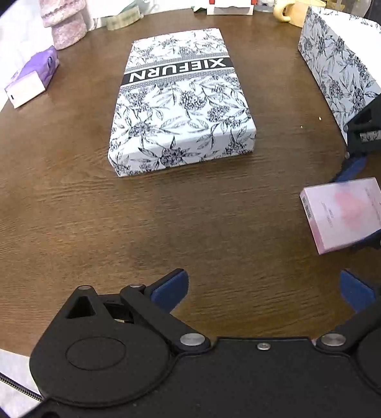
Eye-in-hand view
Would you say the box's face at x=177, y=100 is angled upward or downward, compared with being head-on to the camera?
up

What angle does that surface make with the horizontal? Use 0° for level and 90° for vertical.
0°

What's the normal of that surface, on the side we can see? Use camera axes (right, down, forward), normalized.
x=-0.13, y=-0.42, z=-0.90

